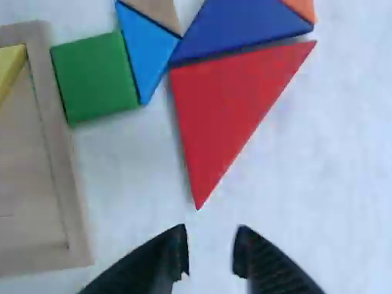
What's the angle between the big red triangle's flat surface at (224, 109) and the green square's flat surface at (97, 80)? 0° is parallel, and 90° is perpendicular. 4 degrees
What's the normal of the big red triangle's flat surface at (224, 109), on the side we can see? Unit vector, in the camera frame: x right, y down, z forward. [-0.06, 0.08, -1.00]
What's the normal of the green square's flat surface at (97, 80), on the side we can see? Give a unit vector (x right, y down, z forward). [-0.03, 0.14, -0.99]
